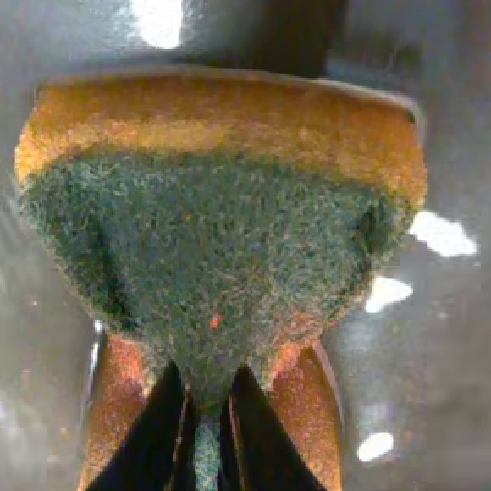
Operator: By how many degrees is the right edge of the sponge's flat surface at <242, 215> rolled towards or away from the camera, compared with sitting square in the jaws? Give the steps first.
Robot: Normal (right, down, forward): [0.02, 0.43, -0.90]
Line between the fingertips: [1.00, 0.00, 0.07]
Result: 2° towards
